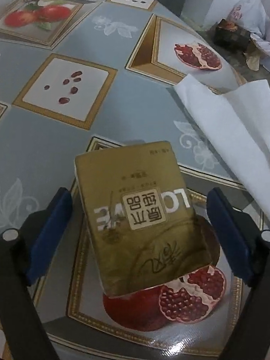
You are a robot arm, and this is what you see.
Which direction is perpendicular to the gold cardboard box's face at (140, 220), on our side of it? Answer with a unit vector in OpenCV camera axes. [0.15, -0.29, -0.94]
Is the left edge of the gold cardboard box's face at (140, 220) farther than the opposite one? No
